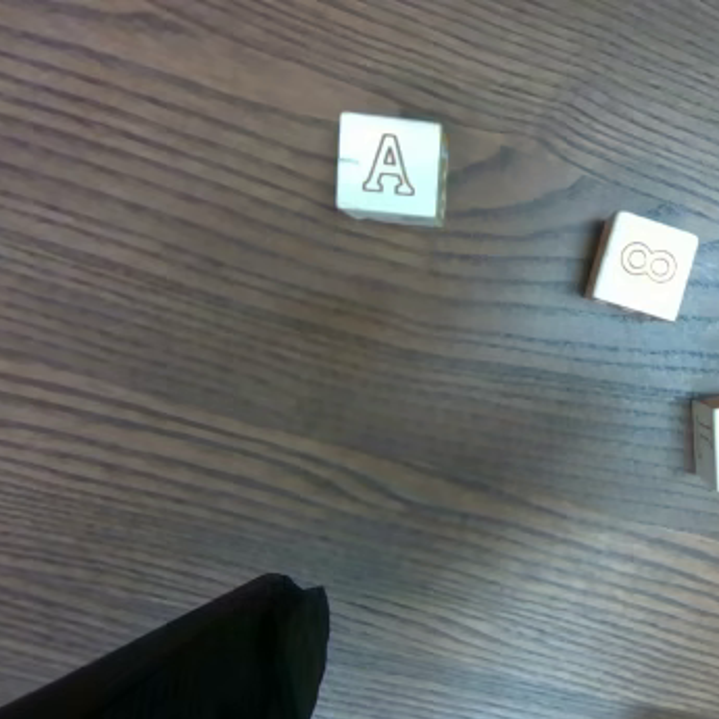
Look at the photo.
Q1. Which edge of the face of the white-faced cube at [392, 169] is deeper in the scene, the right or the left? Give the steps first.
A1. Normal (right, down, forward): (-0.20, 0.06, -0.98)
Result: left

